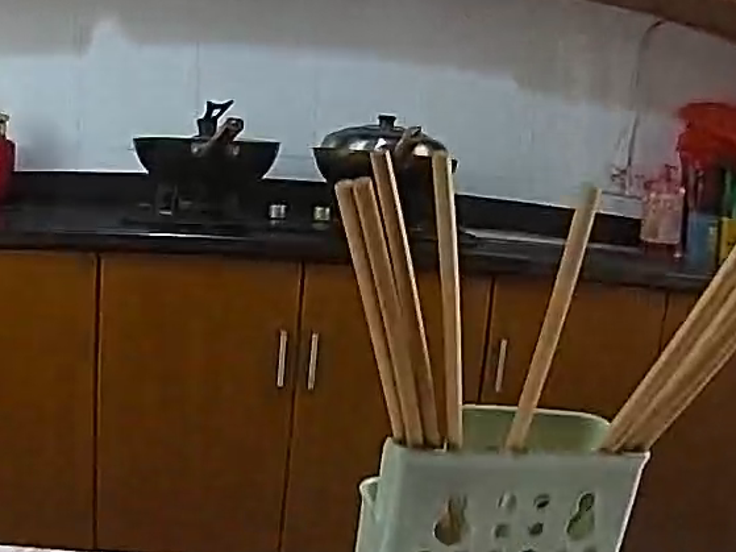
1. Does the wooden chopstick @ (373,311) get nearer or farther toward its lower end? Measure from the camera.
farther
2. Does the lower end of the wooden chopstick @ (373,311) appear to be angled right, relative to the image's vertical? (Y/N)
Y
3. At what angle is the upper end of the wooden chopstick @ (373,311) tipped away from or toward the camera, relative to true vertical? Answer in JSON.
{"direction": "toward", "degrees": 26}
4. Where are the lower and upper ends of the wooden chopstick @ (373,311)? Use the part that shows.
(400,442) and (341,181)
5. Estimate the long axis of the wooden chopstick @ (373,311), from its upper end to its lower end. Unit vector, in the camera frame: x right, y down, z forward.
[0.19, 0.84, 0.51]
